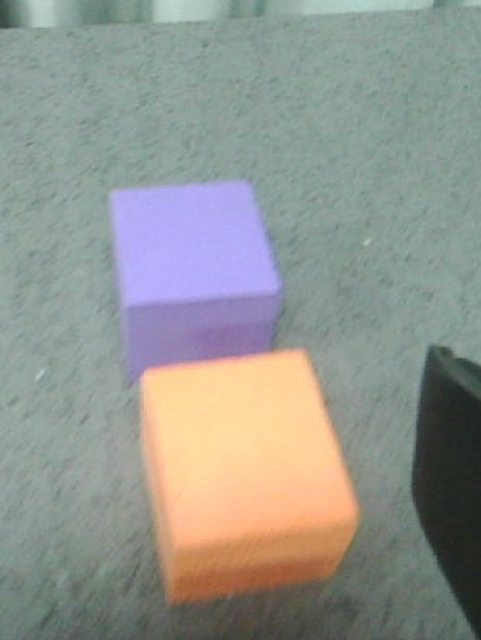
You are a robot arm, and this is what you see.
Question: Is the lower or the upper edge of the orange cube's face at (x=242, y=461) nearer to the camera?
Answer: lower

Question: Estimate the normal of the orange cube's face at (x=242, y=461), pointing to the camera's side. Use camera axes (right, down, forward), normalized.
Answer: x=0.08, y=-0.57, z=-0.82

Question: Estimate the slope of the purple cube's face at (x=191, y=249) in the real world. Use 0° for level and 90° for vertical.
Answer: 1 degree

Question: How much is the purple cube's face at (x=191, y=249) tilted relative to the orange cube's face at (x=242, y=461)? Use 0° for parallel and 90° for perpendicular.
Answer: 1 degree

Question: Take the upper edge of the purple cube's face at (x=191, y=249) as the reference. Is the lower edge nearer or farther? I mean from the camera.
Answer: nearer

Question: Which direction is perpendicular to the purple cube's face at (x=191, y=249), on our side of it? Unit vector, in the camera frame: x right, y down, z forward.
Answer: x=0.08, y=-0.55, z=-0.83

